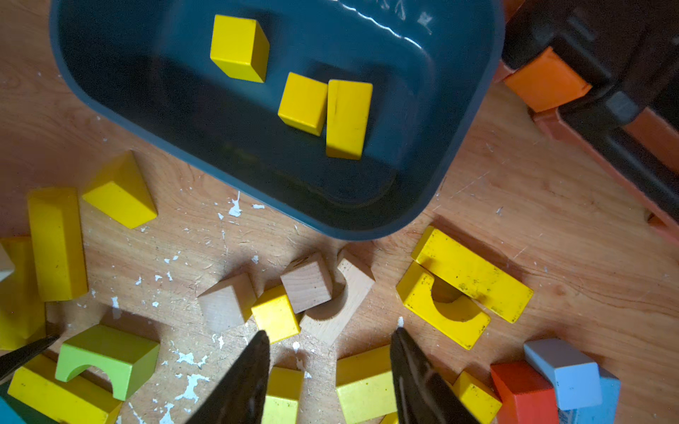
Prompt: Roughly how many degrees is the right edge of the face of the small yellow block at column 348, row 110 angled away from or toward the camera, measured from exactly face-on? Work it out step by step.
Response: Normal (right, down, forward): (-0.08, 0.50, -0.86)
Result: Toward by 2 degrees.

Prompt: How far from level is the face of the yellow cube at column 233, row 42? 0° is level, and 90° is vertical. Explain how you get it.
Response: Normal (right, down, forward): (-0.05, 0.05, -1.00)
Up: (-0.02, 0.08, -1.00)
Result: 3 degrees.

